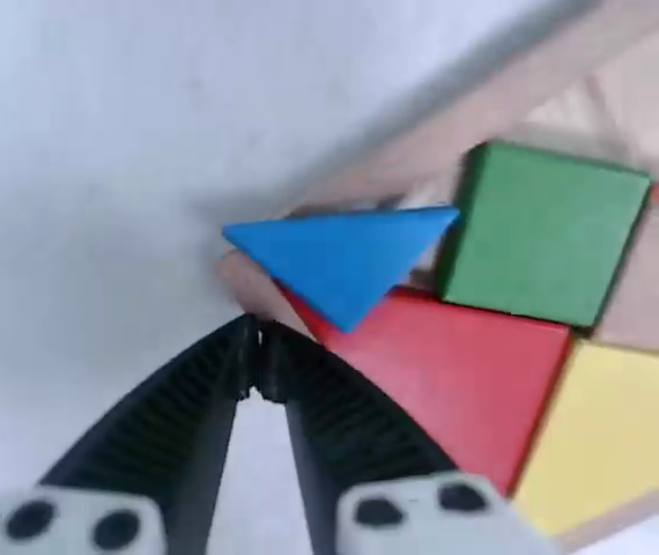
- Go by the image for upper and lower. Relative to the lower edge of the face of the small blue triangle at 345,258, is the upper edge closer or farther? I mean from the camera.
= Closer.
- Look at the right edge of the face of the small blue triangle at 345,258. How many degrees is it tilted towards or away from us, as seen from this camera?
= 4° away from us.
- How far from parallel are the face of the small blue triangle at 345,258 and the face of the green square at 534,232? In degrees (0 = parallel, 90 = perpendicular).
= 5°.
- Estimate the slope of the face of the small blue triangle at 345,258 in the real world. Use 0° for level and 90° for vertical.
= 3°.
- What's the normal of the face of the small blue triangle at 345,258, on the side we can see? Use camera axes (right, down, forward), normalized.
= (0.04, 0.33, -0.94)
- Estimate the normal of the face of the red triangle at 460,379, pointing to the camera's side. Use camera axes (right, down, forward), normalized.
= (0.02, 0.30, -0.95)
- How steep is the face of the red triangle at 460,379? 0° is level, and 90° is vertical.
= 2°.
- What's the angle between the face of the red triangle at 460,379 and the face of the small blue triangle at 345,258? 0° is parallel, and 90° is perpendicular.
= 2°.
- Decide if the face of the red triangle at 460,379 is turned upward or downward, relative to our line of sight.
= Downward.
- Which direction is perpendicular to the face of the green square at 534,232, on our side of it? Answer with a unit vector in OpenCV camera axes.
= (0.02, 0.25, -0.97)
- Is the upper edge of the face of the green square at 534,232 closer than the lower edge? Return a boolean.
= True
